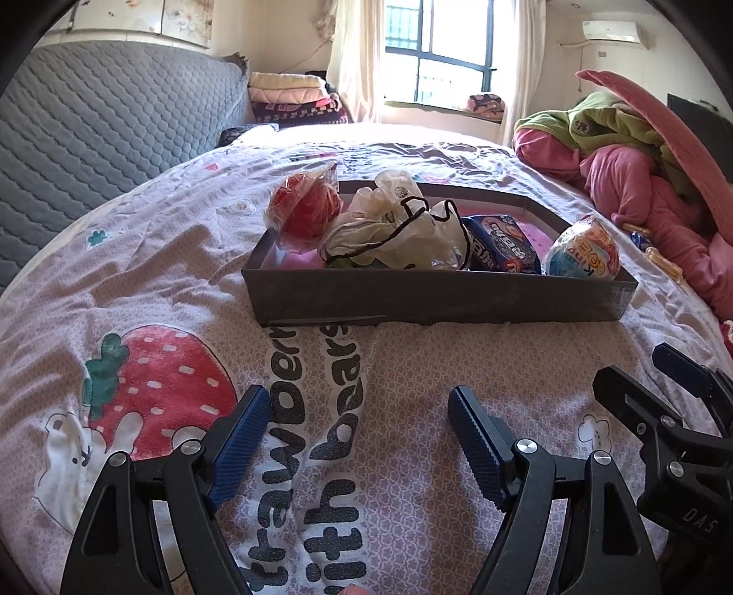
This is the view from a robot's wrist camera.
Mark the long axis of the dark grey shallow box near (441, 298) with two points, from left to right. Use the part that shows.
(241, 299) and (637, 304)
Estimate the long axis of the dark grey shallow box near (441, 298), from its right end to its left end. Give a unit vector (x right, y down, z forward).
x=-1.00, y=0.00, z=-0.02
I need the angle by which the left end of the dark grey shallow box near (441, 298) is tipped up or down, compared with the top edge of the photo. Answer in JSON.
{"direction": "up", "degrees": 1}
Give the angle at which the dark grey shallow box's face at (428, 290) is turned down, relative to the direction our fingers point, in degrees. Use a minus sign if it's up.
25
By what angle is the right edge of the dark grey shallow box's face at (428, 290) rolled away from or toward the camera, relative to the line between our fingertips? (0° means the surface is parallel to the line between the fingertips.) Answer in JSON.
{"direction": "none", "degrees": 0}
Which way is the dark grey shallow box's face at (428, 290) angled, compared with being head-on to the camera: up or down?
down
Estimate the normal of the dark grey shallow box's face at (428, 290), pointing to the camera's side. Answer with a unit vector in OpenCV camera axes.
x=0.02, y=0.60, z=-0.80
